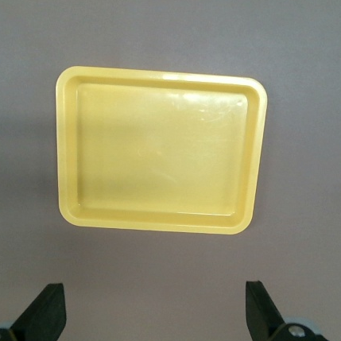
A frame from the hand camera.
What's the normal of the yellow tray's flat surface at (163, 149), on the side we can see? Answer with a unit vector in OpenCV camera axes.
[-0.01, 0.22, -0.98]

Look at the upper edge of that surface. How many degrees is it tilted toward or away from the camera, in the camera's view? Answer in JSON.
{"direction": "toward", "degrees": 9}

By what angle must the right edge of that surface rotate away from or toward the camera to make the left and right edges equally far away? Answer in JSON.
{"turn": "away", "degrees": 2}

